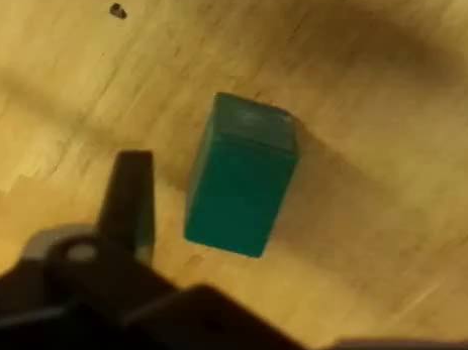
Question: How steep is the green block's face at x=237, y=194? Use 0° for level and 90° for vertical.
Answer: 1 degree

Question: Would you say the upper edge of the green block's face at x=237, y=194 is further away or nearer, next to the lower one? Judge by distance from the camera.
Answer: Nearer

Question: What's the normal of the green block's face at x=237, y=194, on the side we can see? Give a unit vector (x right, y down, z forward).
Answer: [-0.02, 0.42, -0.91]

